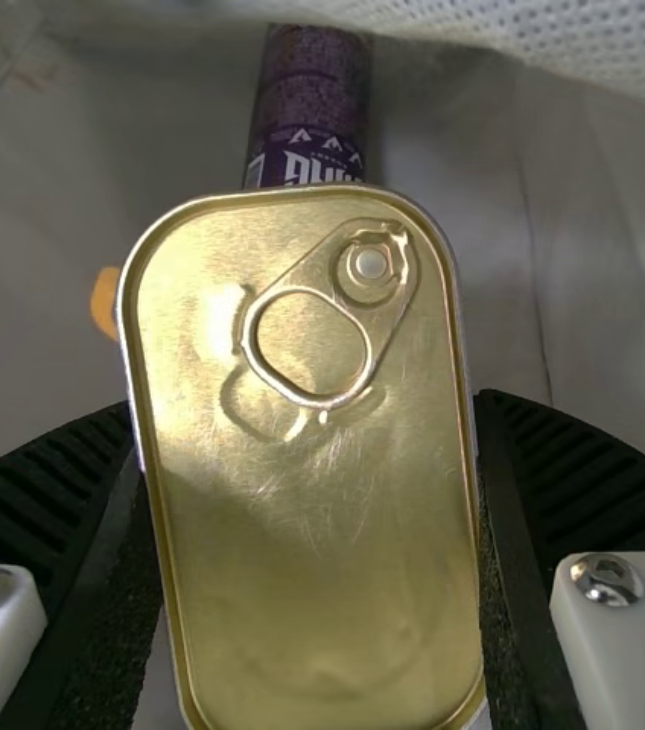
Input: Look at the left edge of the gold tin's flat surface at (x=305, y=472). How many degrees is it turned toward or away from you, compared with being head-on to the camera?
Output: away from me by 3 degrees
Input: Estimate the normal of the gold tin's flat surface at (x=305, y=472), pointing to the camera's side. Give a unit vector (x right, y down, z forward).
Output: (-0.02, 0.03, -1.00)
